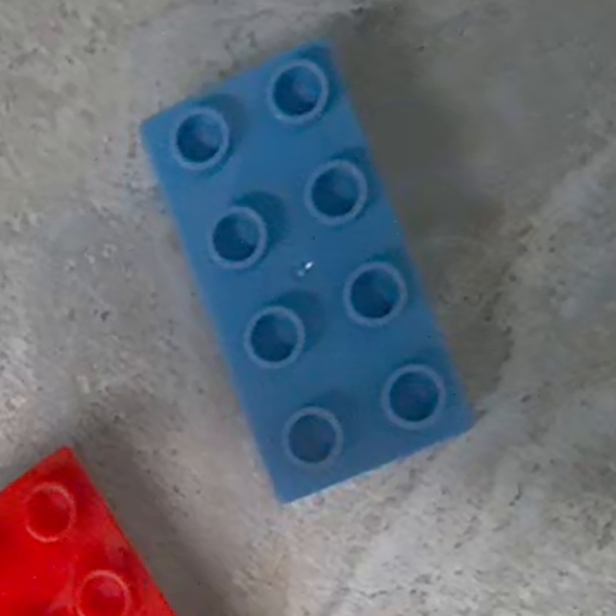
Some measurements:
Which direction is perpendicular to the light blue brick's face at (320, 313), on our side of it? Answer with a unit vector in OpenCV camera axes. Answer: x=0.09, y=-0.10, z=-0.99
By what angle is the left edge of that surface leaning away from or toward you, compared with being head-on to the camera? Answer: Toward me by 6°
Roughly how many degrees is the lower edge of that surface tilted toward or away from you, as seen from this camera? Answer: Toward me by 5°
